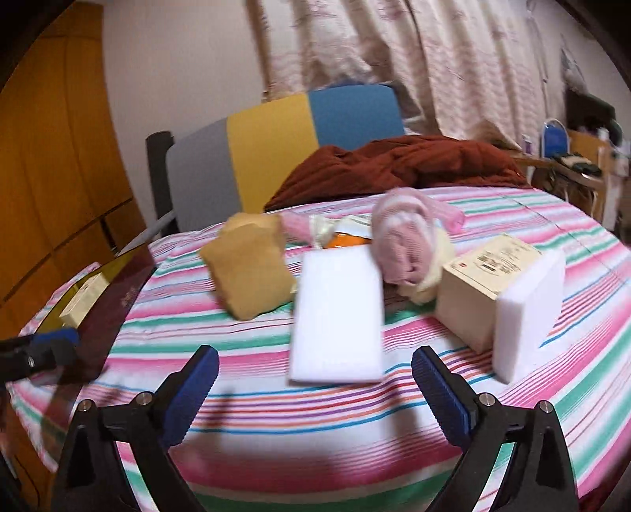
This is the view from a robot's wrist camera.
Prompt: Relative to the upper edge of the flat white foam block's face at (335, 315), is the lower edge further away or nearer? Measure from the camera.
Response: Nearer

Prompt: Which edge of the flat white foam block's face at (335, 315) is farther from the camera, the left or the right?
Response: Left

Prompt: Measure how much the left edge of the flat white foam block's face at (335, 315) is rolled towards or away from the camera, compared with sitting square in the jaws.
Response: 16 deg away

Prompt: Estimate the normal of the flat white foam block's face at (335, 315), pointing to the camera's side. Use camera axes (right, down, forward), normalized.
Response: [-0.27, -0.55, -0.79]

